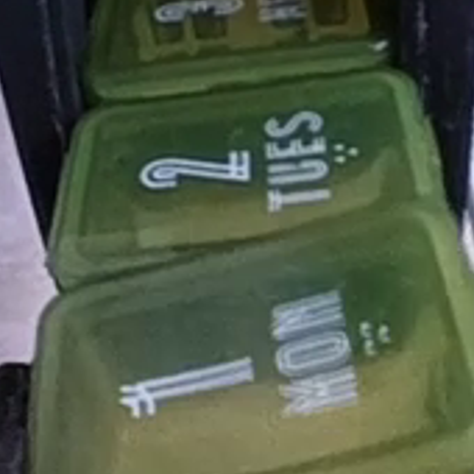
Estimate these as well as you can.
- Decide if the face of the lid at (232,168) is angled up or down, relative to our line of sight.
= up
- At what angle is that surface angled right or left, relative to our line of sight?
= 13 degrees left
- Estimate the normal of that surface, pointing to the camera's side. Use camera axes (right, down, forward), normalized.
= (-0.16, -0.62, -0.76)
